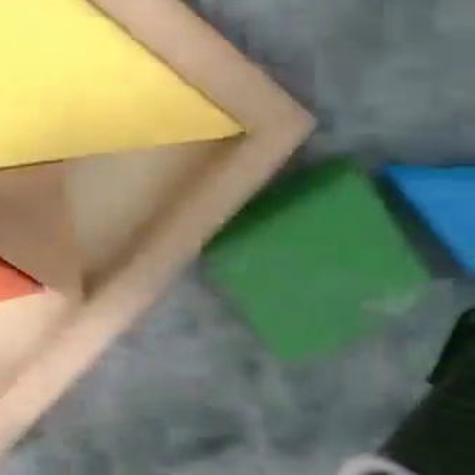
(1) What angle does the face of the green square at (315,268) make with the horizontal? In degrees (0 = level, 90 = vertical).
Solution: 4 degrees
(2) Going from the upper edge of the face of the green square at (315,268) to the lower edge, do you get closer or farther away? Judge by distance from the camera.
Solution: farther away
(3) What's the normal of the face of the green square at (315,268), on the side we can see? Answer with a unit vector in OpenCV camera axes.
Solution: [0.30, 0.48, -0.83]
